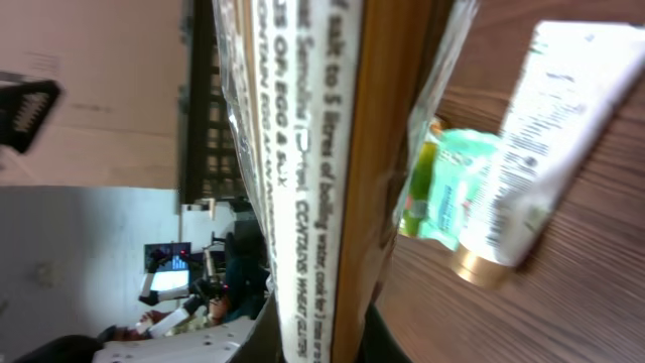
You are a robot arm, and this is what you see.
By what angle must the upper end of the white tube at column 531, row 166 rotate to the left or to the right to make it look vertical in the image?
Turn it to the left by 27°
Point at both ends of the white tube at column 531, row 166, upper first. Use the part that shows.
column 605, row 22 and column 472, row 282
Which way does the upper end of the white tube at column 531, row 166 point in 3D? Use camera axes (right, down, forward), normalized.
(0.30, -0.91, -0.27)
